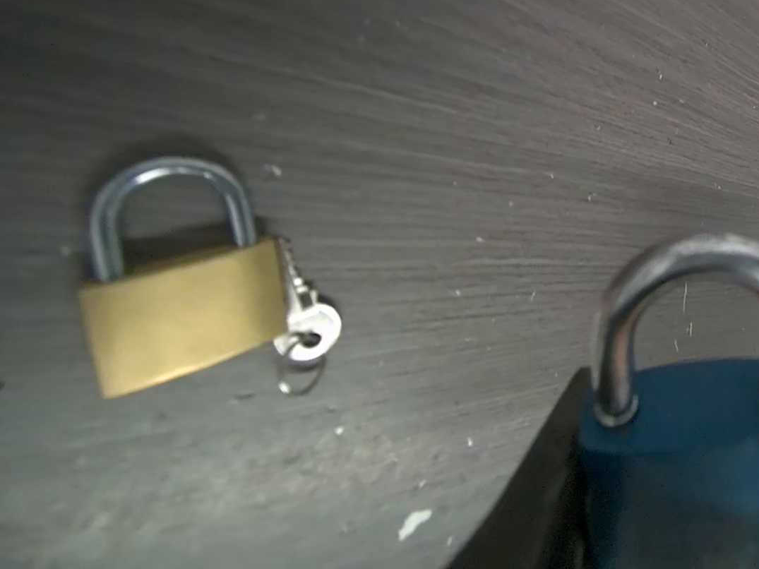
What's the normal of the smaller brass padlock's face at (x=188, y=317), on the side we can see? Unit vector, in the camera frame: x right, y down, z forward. (0.28, 0.29, -0.91)
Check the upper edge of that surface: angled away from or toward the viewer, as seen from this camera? Toward the viewer
